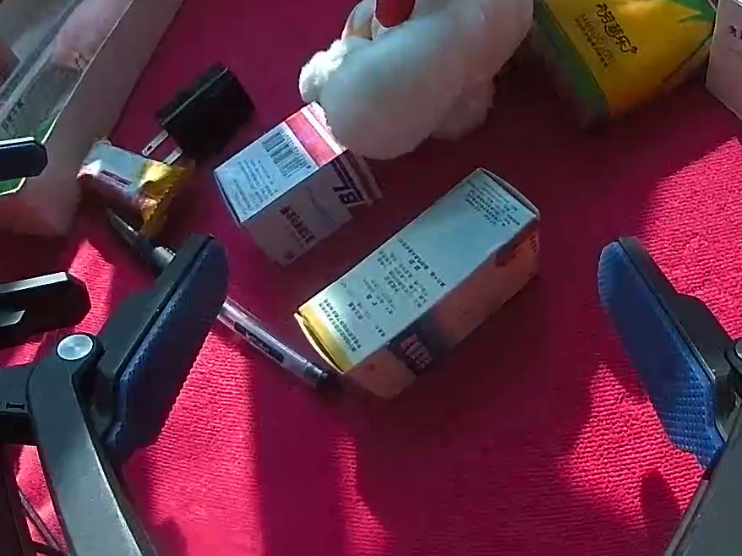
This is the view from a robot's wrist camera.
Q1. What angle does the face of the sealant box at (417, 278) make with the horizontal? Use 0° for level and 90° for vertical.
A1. 1 deg

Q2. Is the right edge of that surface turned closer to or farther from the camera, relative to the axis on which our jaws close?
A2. Closer to the camera

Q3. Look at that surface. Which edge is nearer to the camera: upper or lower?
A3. The lower edge

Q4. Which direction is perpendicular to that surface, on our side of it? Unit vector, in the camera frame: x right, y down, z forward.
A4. (-0.30, -0.41, -0.86)

